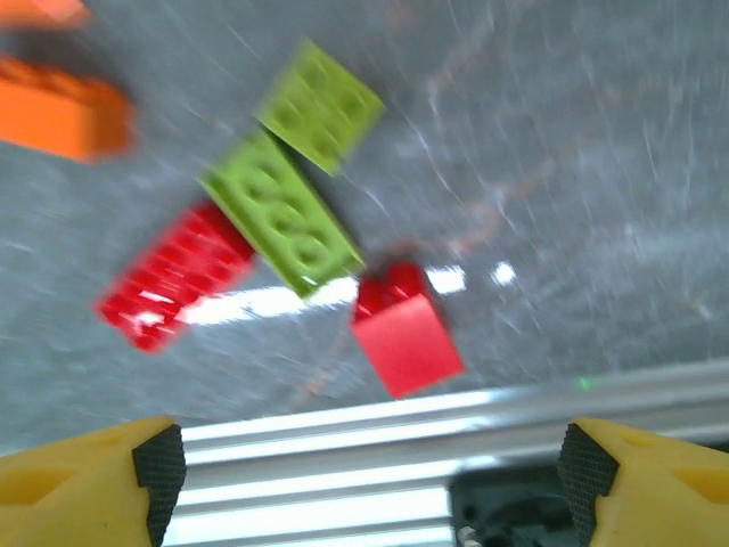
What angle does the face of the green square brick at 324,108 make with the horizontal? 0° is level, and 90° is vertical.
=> 2 deg
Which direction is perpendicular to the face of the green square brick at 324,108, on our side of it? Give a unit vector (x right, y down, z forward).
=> x=-0.05, y=0.35, z=-0.94
